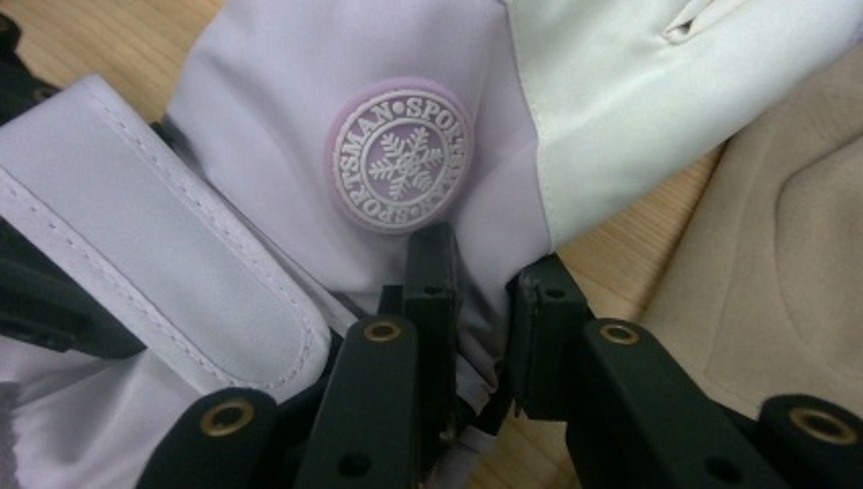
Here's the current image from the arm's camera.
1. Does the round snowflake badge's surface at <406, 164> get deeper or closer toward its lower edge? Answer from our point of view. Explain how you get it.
Normal (right, down, forward): (0.18, 0.45, -0.87)
Result: deeper
